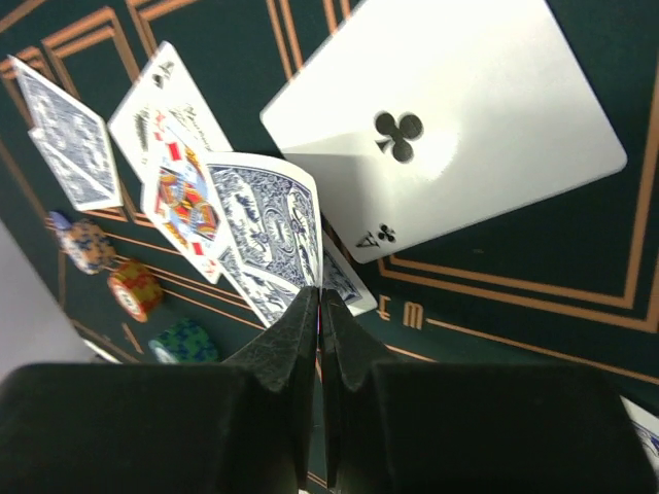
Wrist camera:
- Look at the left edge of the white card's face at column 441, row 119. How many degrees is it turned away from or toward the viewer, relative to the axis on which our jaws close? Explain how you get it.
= Normal (right, down, forward): [-0.59, 0.50, -0.63]
Line between the fingertips: [1.00, 0.00, 0.01]
Result: Away by 36°
